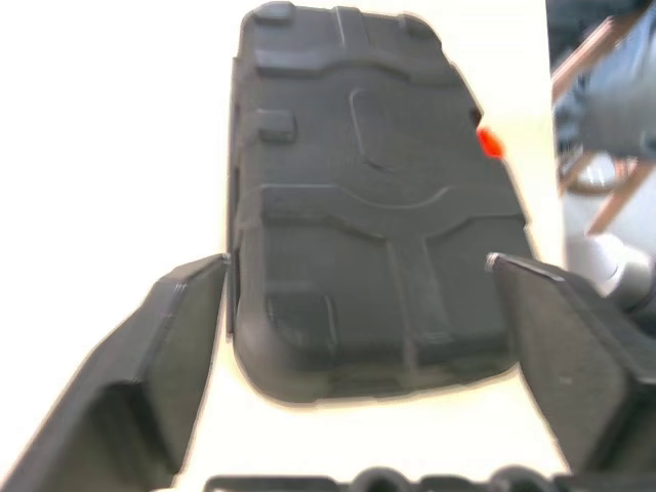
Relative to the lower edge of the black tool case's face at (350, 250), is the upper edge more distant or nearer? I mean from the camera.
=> more distant
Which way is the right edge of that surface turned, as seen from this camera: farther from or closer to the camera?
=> farther from the camera
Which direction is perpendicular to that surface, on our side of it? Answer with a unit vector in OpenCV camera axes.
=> [0.16, -0.51, -0.84]
